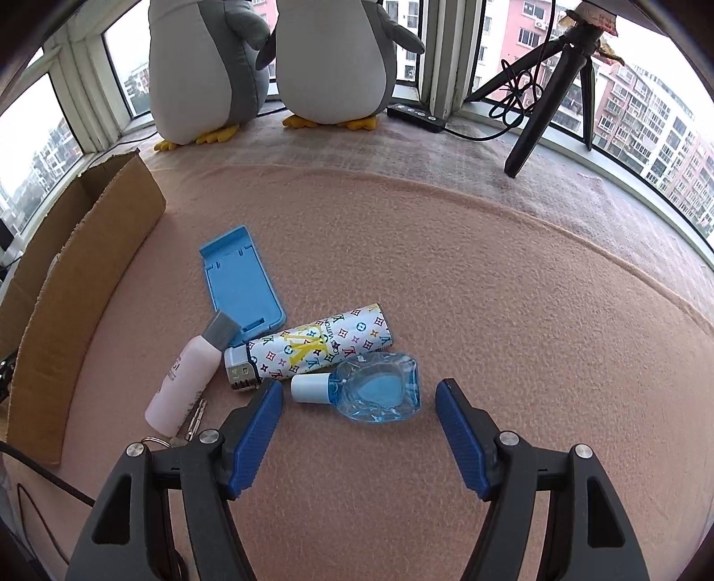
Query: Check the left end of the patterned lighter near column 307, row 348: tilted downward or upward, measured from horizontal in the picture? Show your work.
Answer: Ends: left column 226, row 373; right column 387, row 322
Result: downward
